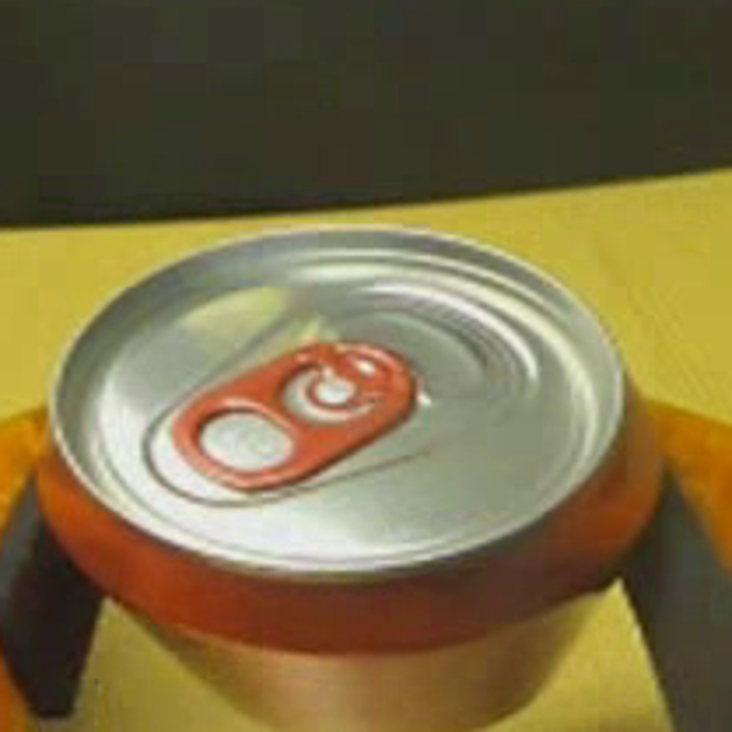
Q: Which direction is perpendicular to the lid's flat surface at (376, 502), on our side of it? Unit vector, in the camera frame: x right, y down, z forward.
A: x=-0.06, y=-0.57, z=-0.82
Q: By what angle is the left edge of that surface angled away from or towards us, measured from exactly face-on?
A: 3° away from us
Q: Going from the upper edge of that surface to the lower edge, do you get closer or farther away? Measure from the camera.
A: closer
